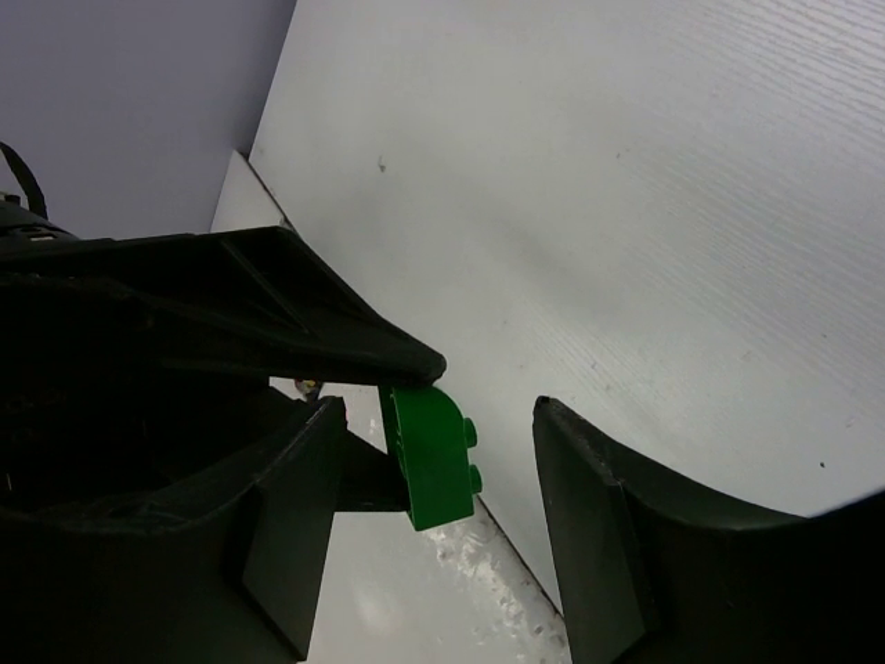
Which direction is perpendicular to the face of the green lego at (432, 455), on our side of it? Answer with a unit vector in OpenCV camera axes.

x=0.23, y=0.12, z=-0.97

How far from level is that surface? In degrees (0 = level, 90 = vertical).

60 degrees

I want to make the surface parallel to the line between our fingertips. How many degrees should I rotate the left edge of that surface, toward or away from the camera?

turn it 14 degrees away from the camera

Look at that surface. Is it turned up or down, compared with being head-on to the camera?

down

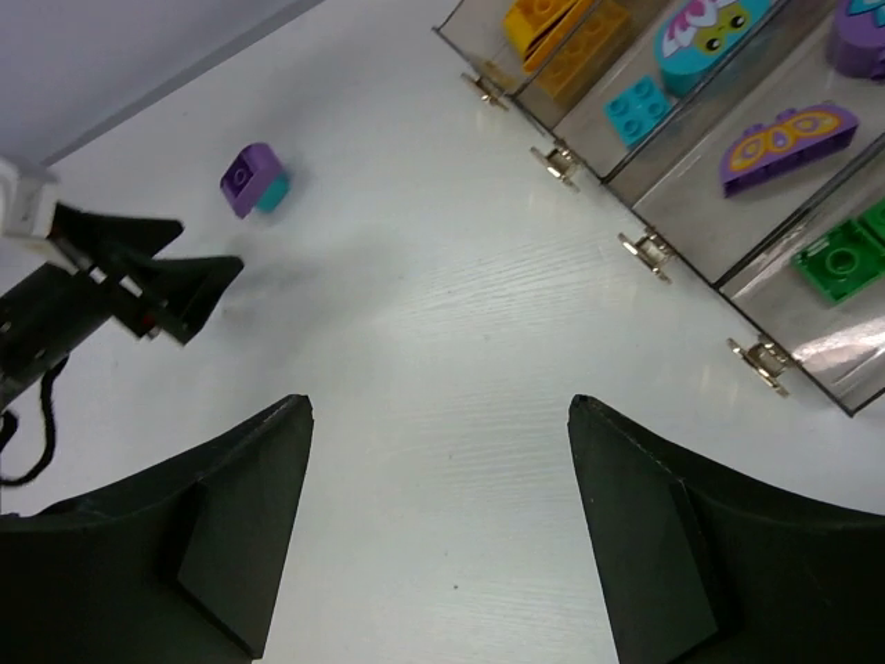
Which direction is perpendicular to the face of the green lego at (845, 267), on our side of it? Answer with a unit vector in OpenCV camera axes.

x=-0.51, y=-0.04, z=-0.86

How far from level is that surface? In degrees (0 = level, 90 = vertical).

2 degrees

